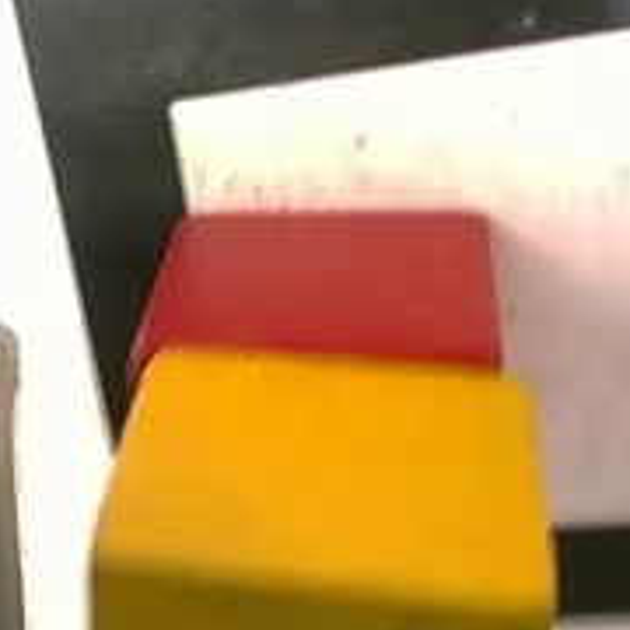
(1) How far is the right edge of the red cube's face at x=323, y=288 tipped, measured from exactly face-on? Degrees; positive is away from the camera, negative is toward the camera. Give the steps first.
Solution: Normal (right, down, forward): x=-0.01, y=-0.88, z=-0.47
Result: -1
